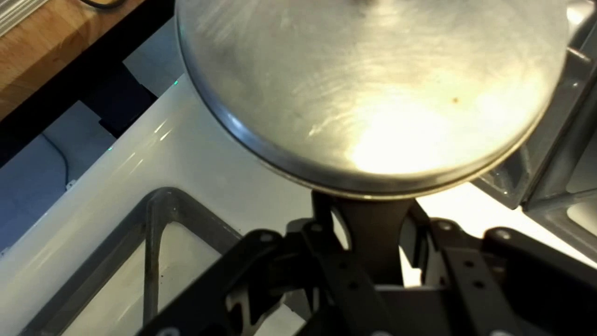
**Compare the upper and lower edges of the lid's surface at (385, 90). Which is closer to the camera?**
the lower edge

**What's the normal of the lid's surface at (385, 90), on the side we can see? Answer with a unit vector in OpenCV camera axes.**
x=0.04, y=-0.12, z=-0.99

